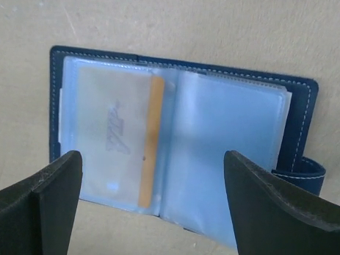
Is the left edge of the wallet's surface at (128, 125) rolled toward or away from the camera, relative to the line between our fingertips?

away

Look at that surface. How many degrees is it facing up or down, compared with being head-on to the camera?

15° down

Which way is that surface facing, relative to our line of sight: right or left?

left

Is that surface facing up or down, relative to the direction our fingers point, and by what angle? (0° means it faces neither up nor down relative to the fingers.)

36° up

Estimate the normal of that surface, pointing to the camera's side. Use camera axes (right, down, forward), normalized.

(-0.18, 0.26, -0.95)

